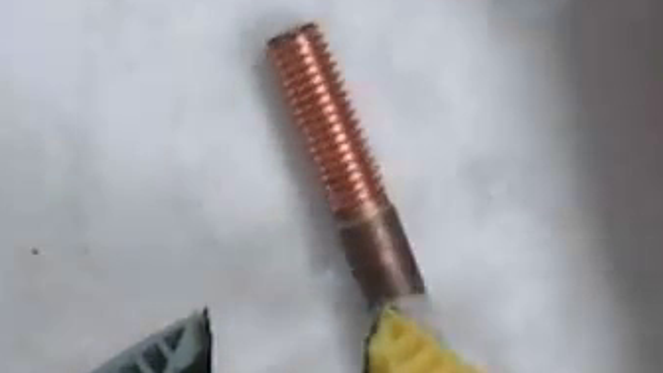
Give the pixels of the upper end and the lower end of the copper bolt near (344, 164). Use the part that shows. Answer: (291, 29) and (397, 301)
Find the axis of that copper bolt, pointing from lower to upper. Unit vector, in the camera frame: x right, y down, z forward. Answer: [-0.36, -0.92, -0.18]
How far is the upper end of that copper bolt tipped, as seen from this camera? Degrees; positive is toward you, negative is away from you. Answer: 10
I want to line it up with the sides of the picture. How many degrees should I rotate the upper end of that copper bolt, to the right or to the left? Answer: Turn it 21 degrees to the right
